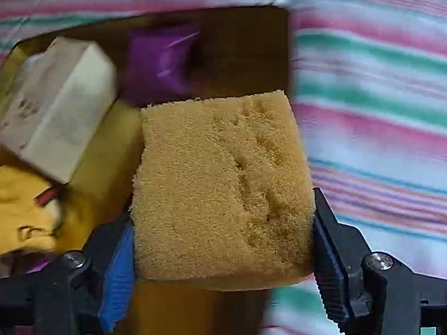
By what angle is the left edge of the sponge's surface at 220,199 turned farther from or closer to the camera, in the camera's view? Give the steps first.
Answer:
Normal (right, down, forward): x=-0.03, y=-0.37, z=-0.93
Result: Farther from the camera by 2 deg
